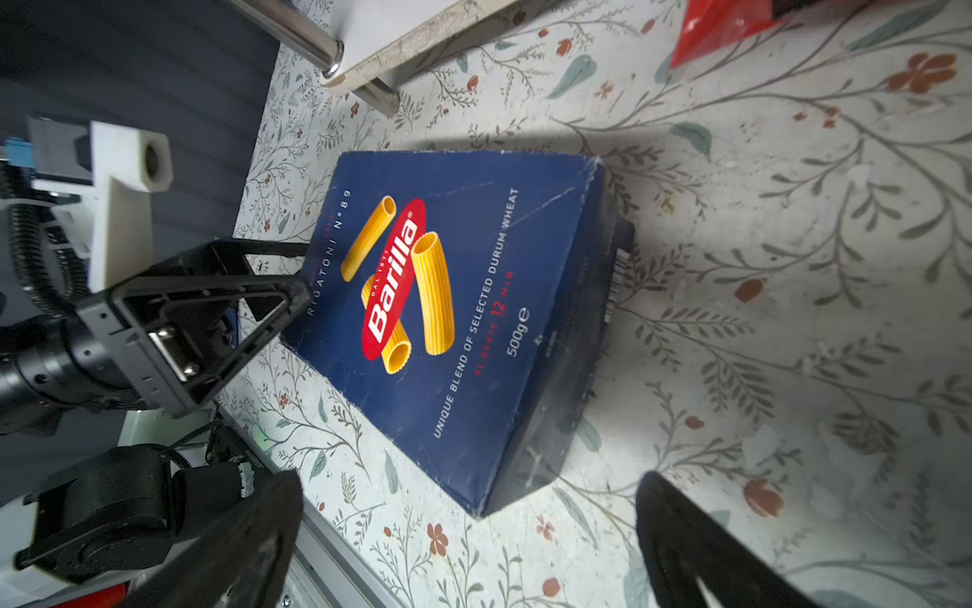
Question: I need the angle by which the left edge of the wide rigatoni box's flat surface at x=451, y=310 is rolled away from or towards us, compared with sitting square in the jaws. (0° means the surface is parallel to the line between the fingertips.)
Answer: 37 degrees away from us

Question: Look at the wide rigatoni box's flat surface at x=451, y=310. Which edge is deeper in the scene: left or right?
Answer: the left edge

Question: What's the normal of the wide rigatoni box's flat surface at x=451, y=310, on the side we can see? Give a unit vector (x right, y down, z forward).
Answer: (-0.56, -0.18, -0.81)

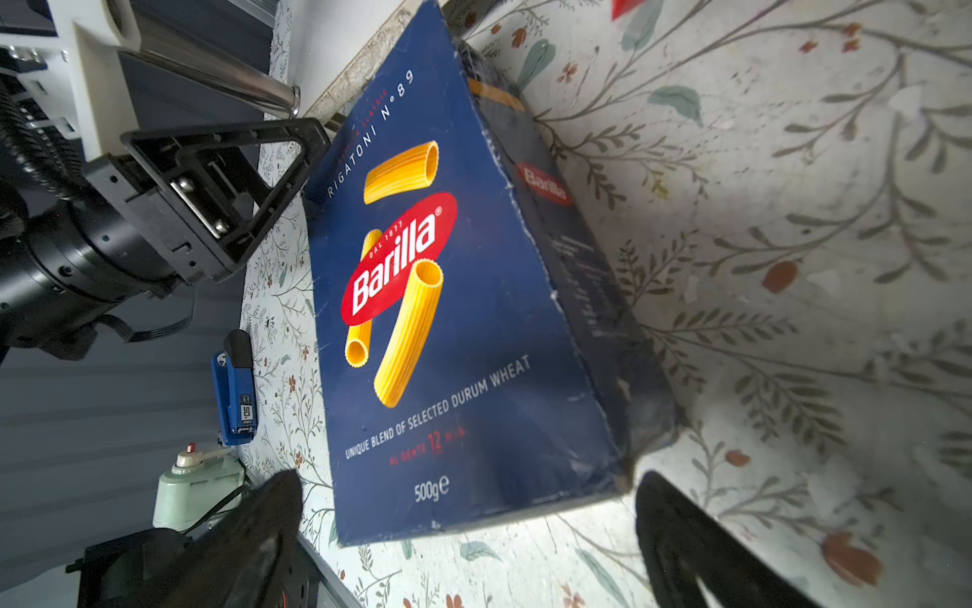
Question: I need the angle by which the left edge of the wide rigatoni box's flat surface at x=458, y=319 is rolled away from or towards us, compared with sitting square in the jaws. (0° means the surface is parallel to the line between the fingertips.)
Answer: 43 degrees away from us

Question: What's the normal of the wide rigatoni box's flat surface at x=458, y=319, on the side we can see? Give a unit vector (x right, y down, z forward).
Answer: (-0.64, -0.12, -0.76)

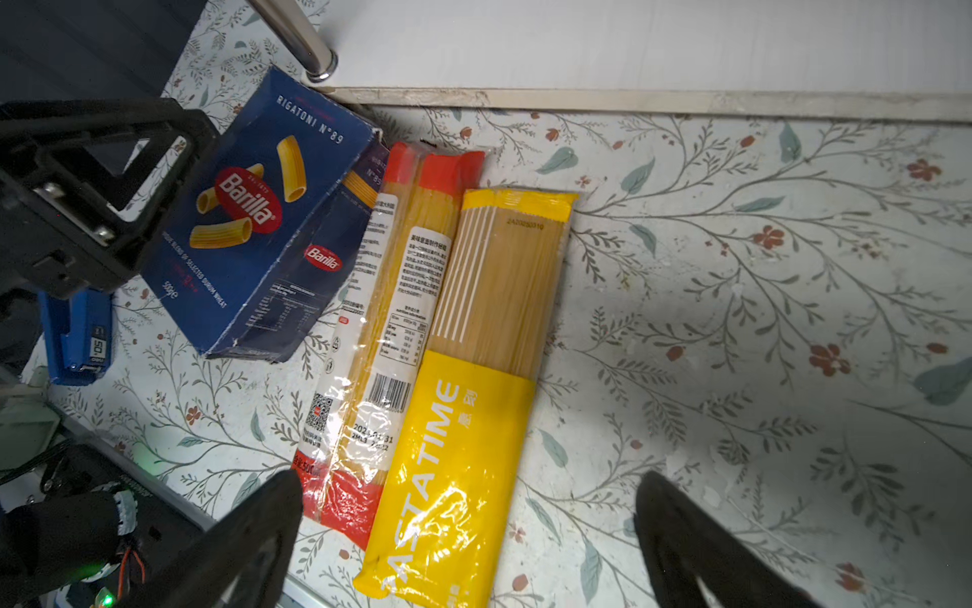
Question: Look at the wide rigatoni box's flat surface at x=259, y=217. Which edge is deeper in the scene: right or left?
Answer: the left edge

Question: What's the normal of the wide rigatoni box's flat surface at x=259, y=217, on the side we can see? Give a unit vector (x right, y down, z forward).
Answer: (-0.20, -0.27, -0.94)

